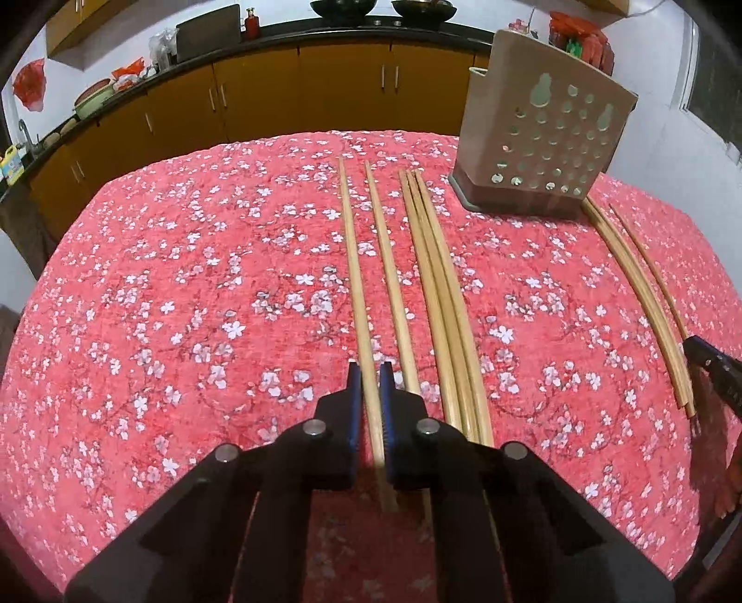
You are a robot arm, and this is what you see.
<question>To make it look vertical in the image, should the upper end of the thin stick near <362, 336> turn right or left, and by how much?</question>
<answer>turn it right by 7°</answer>
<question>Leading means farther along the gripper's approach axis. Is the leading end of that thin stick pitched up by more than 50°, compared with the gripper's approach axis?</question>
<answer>no</answer>
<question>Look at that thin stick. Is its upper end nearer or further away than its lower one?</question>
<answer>further away</answer>
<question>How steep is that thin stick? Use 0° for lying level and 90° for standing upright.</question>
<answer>0°</answer>
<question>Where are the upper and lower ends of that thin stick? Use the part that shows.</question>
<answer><341, 158> and <387, 511></answer>
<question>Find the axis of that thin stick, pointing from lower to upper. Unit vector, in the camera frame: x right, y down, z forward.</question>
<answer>x=-0.13, y=-0.81, z=0.57</answer>
